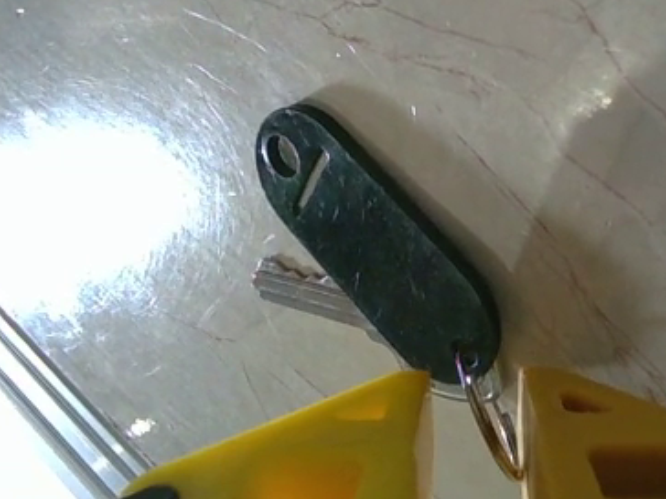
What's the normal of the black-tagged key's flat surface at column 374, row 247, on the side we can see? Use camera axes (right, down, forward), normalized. (-0.68, 0.42, -0.61)
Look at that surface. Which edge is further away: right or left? The left edge.
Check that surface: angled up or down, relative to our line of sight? Down.
